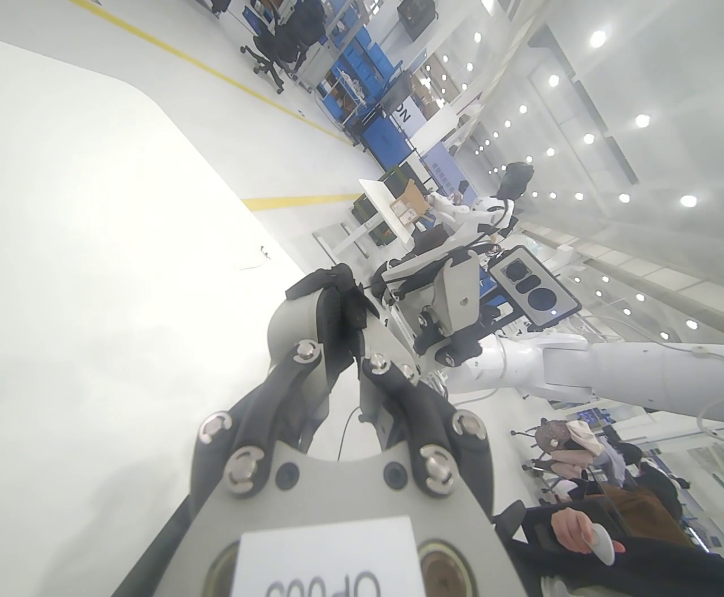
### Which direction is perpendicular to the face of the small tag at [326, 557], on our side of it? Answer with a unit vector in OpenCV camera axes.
[0.00, -0.85, -0.53]

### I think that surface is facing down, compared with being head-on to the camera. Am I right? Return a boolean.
False

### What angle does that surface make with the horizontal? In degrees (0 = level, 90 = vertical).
49 deg.

